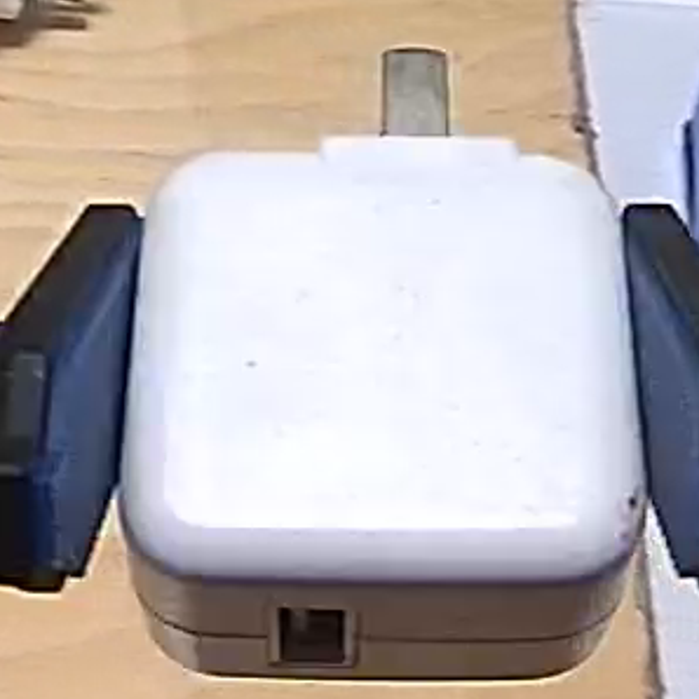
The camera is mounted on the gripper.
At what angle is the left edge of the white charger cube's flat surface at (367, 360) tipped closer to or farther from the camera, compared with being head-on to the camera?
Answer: 2 degrees farther
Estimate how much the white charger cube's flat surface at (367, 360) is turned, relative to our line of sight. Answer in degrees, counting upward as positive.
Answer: 33
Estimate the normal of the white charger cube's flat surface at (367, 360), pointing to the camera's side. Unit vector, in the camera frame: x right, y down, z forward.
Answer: x=-0.04, y=-0.56, z=-0.83
